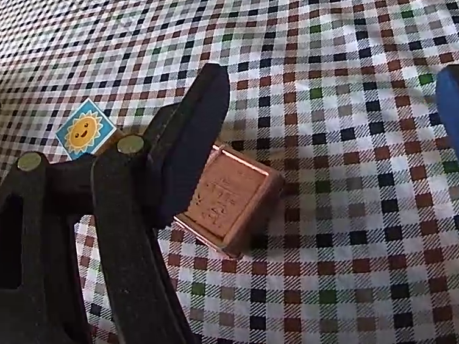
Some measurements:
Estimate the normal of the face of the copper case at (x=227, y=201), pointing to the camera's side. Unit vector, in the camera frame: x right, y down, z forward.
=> x=-0.35, y=-0.38, z=-0.85
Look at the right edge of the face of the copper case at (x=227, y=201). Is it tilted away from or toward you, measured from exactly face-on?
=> Toward me.
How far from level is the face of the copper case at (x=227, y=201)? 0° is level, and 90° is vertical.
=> 4 degrees.
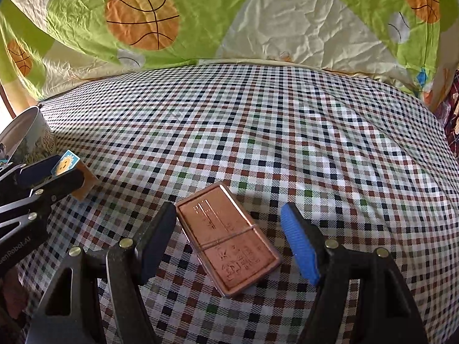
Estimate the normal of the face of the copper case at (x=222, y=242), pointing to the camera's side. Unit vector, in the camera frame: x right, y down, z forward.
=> x=-0.05, y=-0.60, z=-0.80
